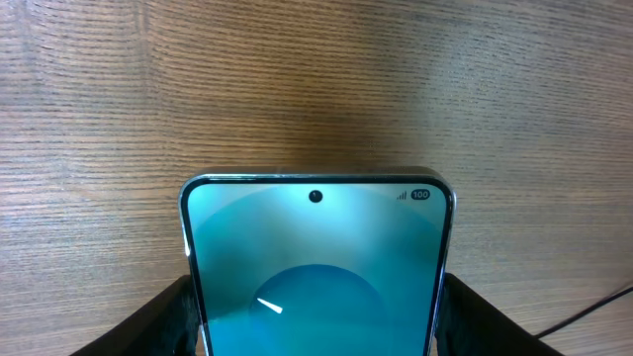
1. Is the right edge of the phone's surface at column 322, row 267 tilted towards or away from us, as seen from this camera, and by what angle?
1 degree away from us.
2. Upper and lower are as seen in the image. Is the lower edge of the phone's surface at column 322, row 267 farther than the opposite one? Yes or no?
Yes.
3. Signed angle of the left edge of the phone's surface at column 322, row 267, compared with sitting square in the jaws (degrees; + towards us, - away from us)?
0
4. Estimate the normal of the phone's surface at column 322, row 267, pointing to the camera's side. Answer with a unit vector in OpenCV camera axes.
(0.00, 0.32, -0.95)
